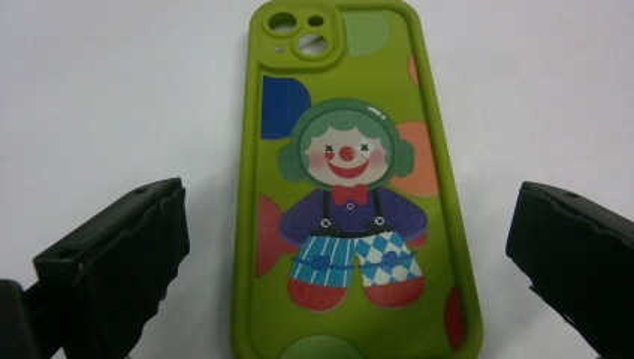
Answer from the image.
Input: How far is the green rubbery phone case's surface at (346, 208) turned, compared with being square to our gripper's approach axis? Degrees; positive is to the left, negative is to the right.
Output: 0
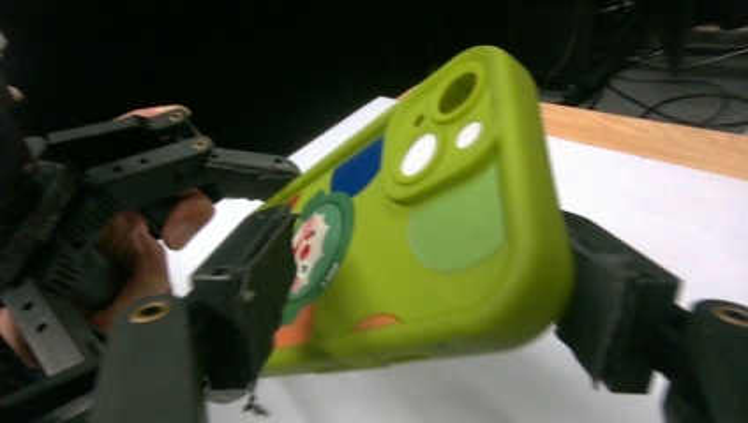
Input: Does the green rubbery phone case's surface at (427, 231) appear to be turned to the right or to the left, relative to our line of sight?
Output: to the left
